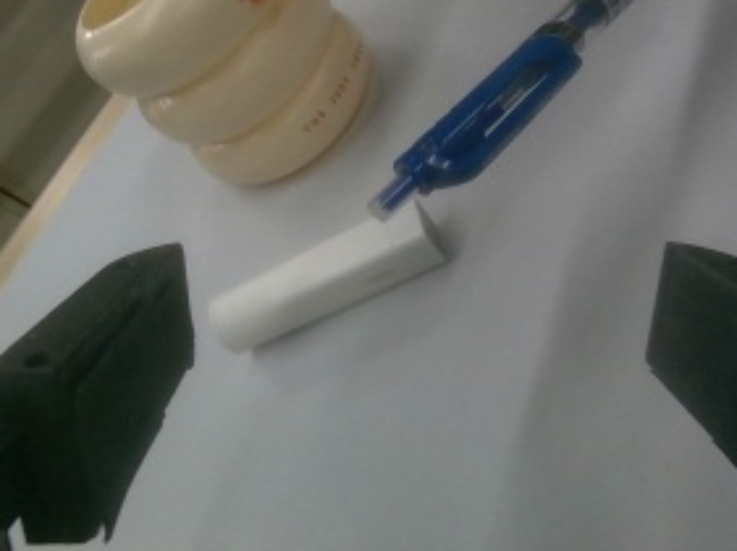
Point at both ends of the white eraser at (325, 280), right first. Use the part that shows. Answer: (434, 230) and (213, 331)
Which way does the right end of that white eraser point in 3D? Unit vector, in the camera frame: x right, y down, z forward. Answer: x=0.87, y=-0.39, z=-0.31
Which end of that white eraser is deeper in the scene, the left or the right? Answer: The left end
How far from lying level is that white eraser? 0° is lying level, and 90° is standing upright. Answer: 2 deg
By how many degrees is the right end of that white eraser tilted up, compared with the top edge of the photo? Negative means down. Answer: 25
